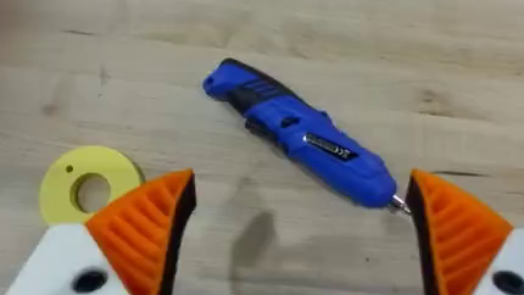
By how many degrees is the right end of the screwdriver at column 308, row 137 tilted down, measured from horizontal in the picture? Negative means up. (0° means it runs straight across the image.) 37
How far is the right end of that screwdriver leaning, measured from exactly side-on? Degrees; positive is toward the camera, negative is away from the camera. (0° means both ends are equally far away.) 7
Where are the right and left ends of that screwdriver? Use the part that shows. column 403, row 210 and column 214, row 65
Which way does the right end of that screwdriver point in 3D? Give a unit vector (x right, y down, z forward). (0.77, 0.61, -0.19)
